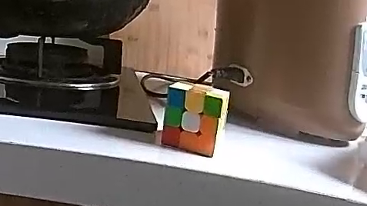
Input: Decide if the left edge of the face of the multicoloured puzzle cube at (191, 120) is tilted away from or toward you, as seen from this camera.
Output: Away
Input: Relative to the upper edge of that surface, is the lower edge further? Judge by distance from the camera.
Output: Yes
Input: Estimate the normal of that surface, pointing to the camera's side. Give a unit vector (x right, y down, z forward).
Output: x=-0.21, y=0.11, z=-0.97
